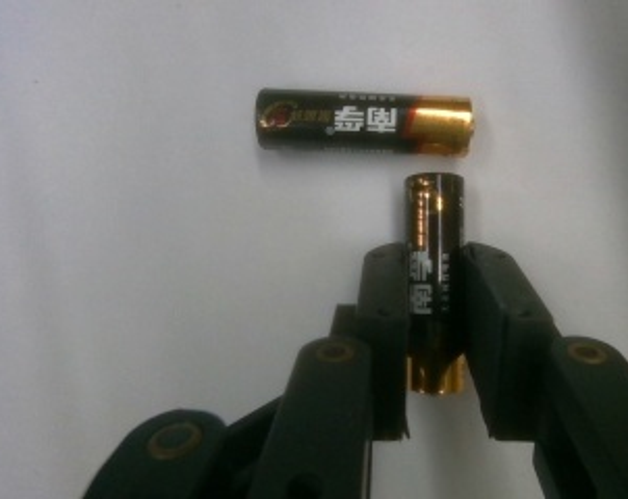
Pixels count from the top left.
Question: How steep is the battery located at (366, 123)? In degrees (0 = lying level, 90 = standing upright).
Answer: 0 degrees.

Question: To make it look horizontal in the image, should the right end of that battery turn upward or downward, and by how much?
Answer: Turn it 3 degrees up.

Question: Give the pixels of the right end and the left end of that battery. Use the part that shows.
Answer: (473, 129) and (256, 118)

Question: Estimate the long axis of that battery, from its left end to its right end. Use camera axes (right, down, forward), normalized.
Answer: [0.98, 0.06, -0.18]

